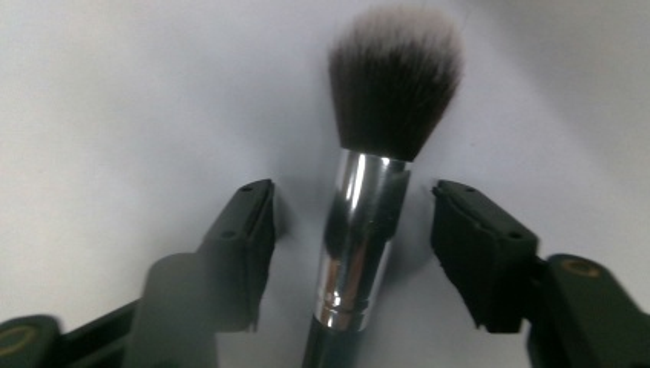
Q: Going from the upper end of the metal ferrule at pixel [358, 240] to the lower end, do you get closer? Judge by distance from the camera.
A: no
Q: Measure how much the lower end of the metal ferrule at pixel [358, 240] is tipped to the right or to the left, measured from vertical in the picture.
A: left by 13 deg
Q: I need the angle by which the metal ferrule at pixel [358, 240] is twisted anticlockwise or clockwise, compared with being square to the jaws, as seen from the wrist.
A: clockwise by 11 deg
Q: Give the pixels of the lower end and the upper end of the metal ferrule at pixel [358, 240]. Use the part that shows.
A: [336, 330] and [378, 156]
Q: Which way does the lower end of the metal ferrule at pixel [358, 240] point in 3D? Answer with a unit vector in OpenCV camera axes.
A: x=-0.20, y=0.96, z=0.18
